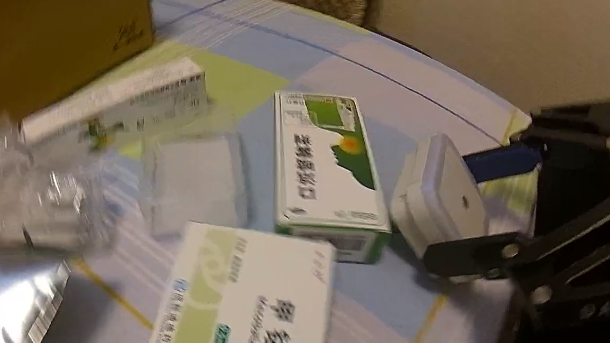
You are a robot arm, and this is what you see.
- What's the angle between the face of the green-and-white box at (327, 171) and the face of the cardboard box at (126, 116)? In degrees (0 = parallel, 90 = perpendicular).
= 85°
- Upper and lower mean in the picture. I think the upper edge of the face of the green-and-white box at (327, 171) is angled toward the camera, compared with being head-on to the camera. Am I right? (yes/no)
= no
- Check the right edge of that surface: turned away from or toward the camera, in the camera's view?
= away
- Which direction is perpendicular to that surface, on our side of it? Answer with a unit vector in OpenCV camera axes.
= x=0.13, y=-0.71, z=-0.69
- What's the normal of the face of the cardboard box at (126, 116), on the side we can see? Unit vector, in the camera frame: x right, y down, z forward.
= x=0.60, y=0.55, z=-0.58
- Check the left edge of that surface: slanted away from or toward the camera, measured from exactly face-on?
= toward
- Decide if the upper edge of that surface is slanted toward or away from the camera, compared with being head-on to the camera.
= toward
